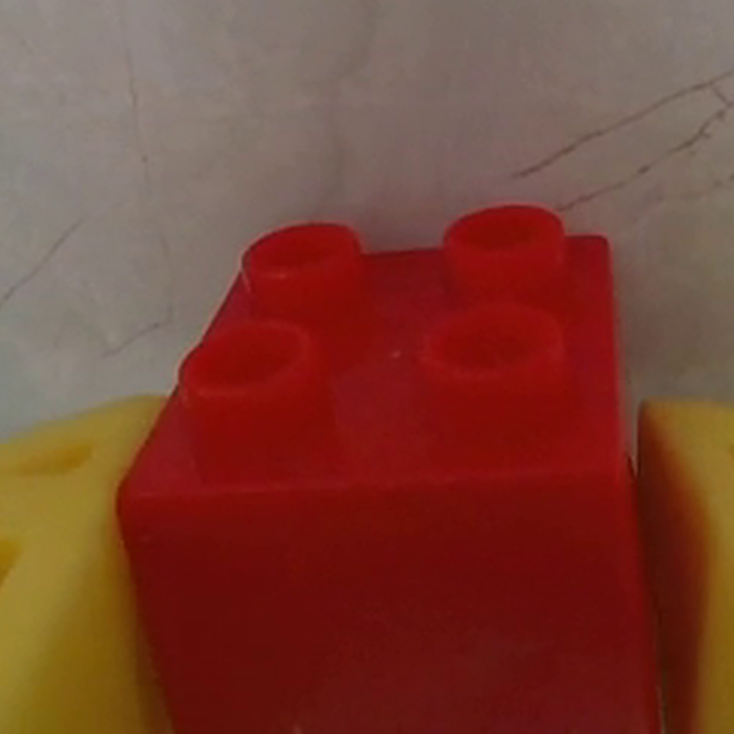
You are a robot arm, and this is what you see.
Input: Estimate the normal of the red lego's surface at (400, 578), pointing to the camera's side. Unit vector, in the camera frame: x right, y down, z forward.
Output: x=-0.12, y=0.57, z=-0.82
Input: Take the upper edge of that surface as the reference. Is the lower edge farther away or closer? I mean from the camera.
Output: farther away
